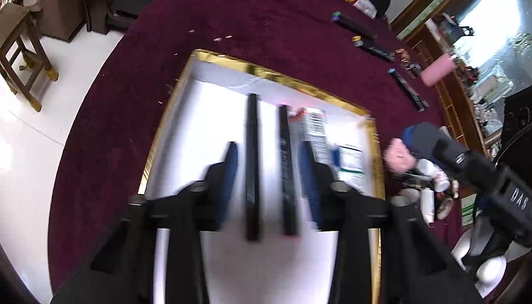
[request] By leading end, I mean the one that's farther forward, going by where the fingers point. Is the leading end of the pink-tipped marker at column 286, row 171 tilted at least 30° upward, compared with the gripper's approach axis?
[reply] Yes
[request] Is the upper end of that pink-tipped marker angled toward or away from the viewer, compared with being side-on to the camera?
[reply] Away from the viewer
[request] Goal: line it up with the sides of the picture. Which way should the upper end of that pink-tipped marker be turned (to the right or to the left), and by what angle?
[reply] Turn it to the right by 4°
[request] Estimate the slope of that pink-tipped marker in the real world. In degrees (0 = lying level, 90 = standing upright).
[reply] 1°
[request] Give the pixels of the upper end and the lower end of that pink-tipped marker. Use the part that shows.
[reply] column 282, row 105 and column 290, row 236
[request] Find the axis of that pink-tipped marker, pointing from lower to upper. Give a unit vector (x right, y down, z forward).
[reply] [-0.03, -0.96, 0.26]
